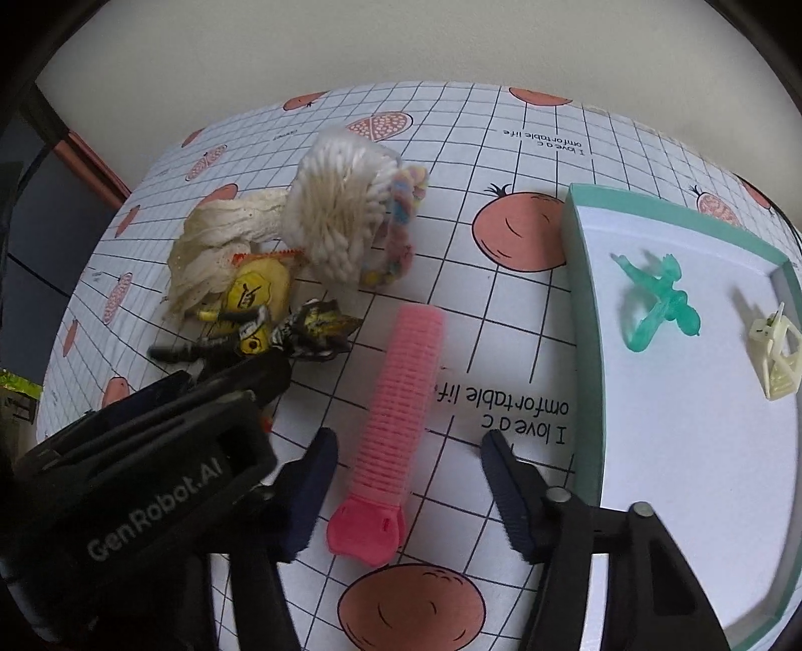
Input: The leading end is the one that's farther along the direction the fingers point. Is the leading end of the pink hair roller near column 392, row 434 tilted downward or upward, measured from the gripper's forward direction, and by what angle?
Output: 56 degrees up
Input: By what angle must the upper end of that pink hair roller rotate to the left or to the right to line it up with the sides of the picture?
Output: Turn it 16 degrees left
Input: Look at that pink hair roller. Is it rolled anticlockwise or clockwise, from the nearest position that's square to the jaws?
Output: Clockwise
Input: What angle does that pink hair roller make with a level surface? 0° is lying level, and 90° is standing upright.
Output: 3 degrees
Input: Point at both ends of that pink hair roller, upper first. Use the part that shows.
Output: column 427, row 305 and column 355, row 562
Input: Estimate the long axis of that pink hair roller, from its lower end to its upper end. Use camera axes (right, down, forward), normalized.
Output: [0.27, -0.88, 0.39]
